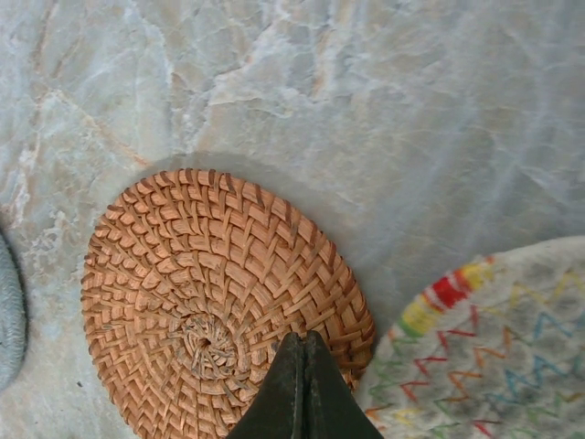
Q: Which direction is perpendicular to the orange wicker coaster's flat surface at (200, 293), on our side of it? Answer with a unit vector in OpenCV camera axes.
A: [-0.38, 0.11, -0.92]
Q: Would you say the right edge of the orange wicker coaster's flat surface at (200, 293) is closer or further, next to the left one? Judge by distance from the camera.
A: Closer.
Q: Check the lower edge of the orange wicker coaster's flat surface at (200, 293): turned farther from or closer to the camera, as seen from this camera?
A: Farther.
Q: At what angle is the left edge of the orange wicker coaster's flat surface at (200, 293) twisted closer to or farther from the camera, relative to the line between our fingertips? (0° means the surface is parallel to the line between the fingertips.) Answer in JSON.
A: {"direction": "farther", "degrees": 21}
